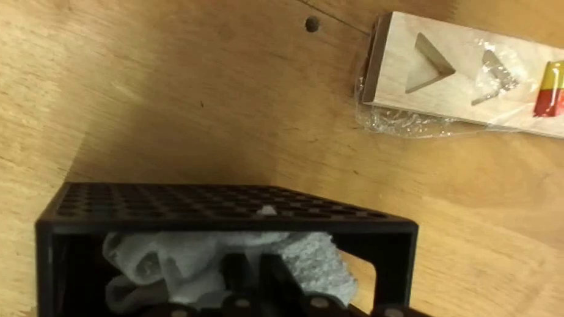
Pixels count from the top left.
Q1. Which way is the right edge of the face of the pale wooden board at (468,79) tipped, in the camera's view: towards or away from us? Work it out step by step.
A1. Normal (right, down, forward): (0.39, 0.09, -0.92)
Result: Away from us.

